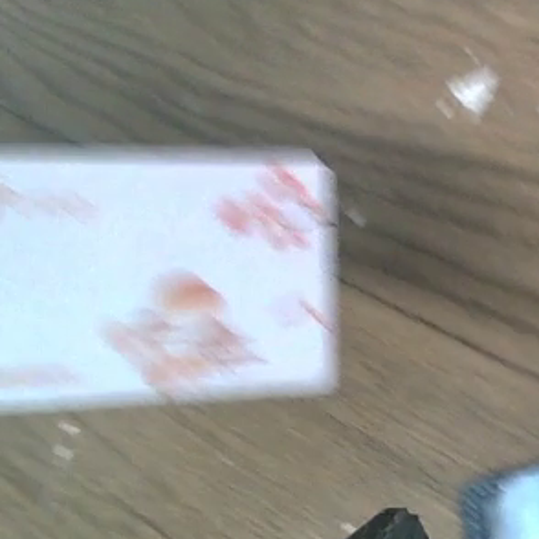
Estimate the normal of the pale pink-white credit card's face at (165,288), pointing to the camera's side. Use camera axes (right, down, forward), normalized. [-0.15, -0.24, -0.96]
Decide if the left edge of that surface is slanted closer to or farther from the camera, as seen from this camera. farther
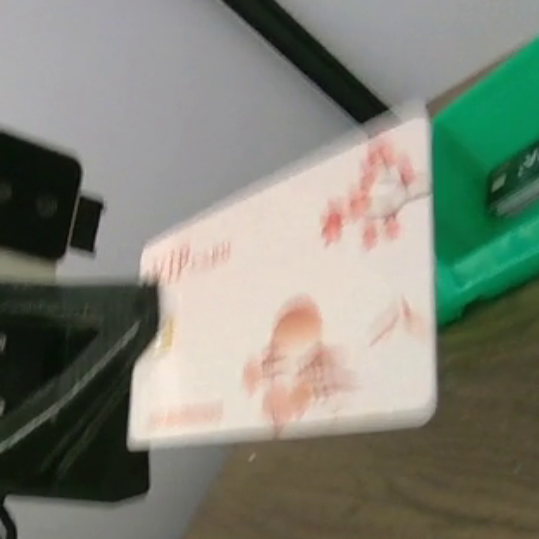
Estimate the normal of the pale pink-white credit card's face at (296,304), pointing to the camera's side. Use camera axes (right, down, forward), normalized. [-0.71, -0.30, -0.64]
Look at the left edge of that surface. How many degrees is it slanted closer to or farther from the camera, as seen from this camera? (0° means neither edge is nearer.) 45° farther
